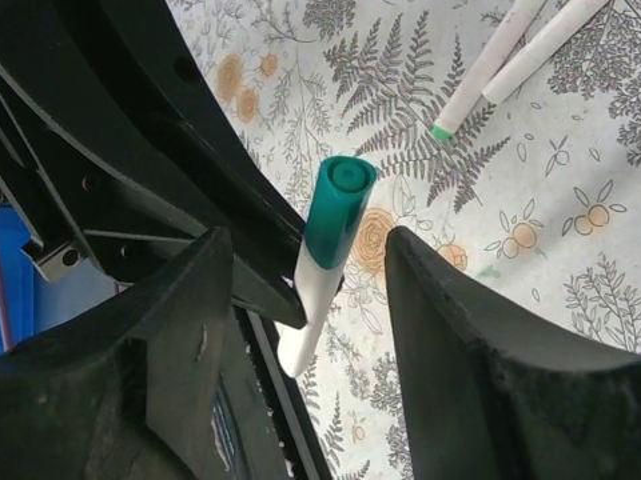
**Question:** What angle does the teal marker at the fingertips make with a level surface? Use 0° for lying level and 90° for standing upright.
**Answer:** 29°.

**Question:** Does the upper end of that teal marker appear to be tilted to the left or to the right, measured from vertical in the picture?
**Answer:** Right.

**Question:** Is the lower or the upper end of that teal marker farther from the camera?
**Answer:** Lower.

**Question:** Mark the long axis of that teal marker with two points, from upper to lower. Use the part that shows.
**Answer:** (349, 156) and (294, 377)

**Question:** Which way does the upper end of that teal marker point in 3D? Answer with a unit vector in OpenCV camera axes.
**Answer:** (0.12, -0.53, -0.84)

